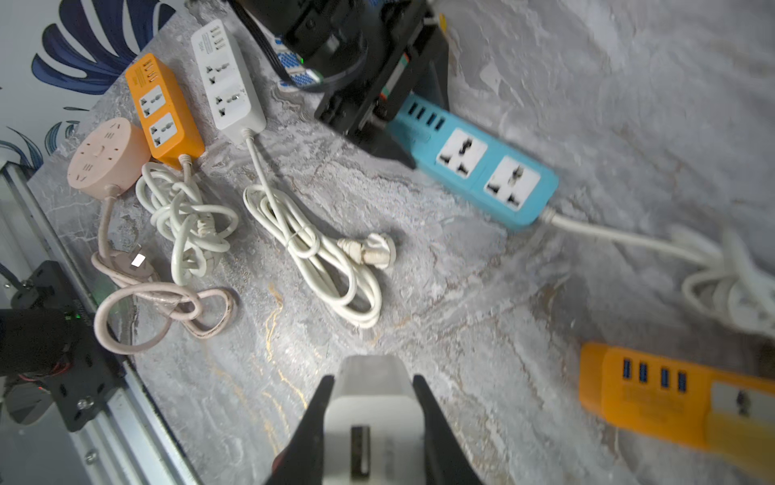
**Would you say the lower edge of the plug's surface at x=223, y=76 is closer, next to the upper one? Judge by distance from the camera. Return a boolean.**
True

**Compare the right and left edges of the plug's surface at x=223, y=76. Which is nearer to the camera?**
Right

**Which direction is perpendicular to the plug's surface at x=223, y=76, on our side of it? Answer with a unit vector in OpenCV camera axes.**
(-0.11, -0.23, -0.97)

